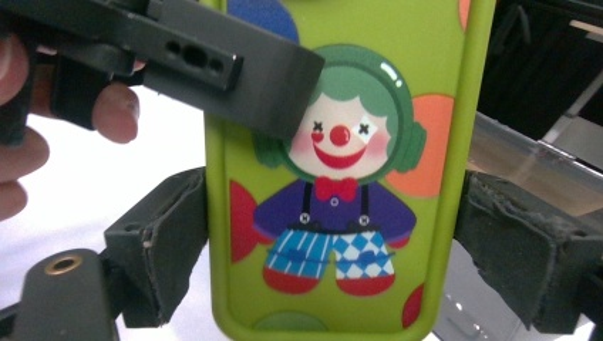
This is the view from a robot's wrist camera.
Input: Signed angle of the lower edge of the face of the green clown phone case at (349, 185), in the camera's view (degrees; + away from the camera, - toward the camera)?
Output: 13
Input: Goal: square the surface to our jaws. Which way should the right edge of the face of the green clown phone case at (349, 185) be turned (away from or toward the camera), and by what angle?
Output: turn it away from the camera by 2°
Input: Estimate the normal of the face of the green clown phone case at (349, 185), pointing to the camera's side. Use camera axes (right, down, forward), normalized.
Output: [-0.02, 0.18, -0.98]
